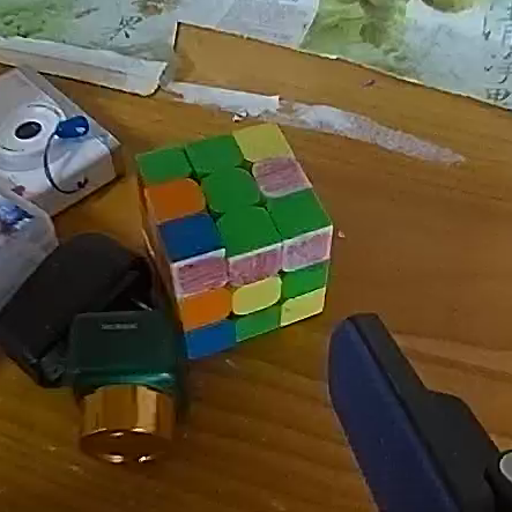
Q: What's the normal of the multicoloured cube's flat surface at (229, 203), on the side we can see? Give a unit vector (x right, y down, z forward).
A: (0.01, -0.62, -0.79)
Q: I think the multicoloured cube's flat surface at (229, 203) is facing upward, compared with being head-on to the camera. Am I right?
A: Yep
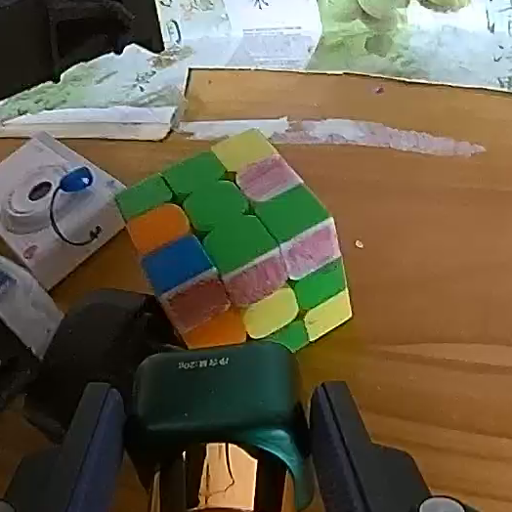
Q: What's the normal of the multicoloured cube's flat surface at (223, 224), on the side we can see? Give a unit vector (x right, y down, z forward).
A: (-0.21, -0.64, -0.74)
